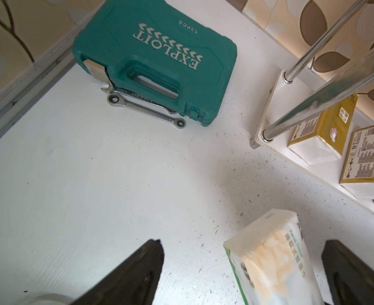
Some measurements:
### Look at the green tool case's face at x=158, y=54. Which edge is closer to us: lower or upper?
the lower edge

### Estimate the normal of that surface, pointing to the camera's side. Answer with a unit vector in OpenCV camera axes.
(0.07, -0.22, -0.97)

